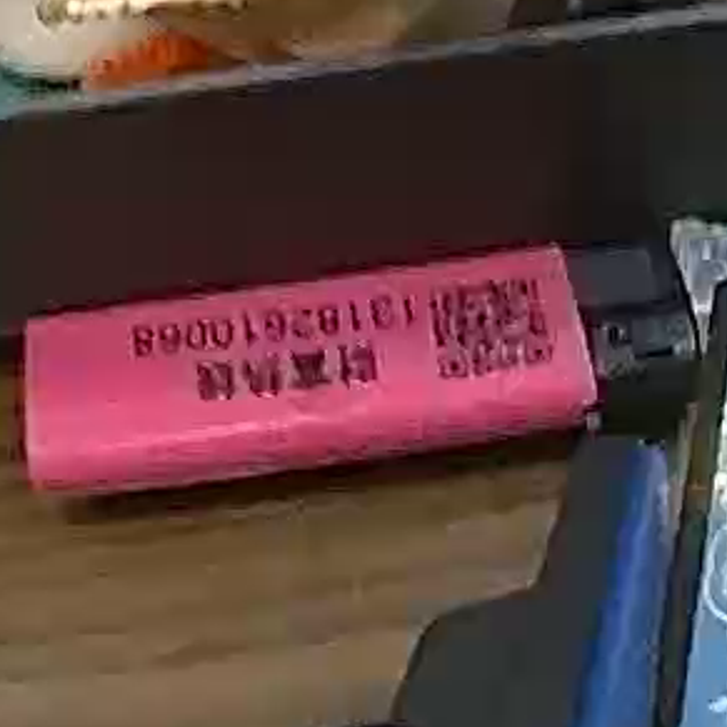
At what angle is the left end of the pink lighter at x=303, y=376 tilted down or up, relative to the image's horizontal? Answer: 10 degrees down.
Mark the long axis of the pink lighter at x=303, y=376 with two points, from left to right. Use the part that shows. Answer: x=21, y=424 and x=586, y=323
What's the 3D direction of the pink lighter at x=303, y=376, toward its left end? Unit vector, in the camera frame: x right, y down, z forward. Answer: [-0.98, 0.19, -0.01]
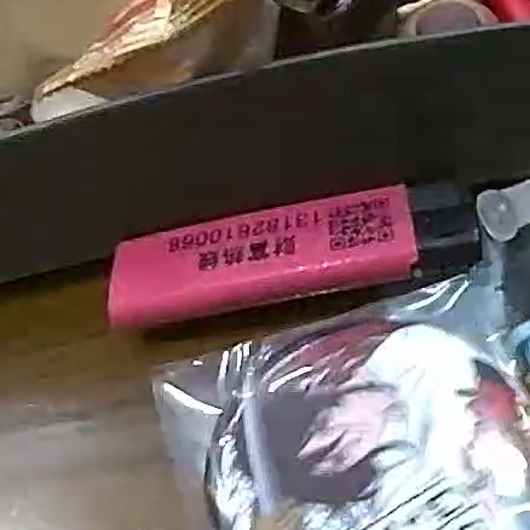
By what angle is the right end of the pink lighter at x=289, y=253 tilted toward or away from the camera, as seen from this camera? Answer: 9 degrees toward.
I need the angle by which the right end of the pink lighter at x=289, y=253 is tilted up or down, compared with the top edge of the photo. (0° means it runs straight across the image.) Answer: 11 degrees up.
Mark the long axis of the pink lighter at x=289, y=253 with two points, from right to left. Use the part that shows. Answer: x=476, y=220 and x=103, y=291
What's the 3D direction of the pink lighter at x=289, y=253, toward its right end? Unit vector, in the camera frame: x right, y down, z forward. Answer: [0.97, -0.18, -0.18]
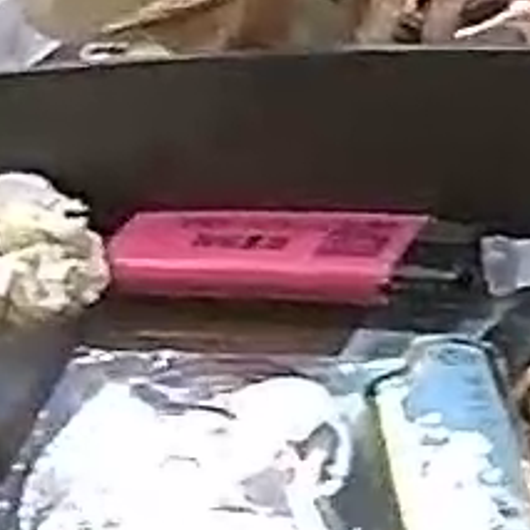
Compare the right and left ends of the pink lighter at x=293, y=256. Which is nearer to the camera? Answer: Right.
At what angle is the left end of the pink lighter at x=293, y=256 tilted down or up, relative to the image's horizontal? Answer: 2 degrees up.
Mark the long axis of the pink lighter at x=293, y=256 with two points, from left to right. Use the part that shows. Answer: x=107, y=252 and x=480, y=265
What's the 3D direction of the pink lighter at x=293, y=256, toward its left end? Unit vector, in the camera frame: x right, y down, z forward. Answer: [-0.87, -0.05, 0.49]
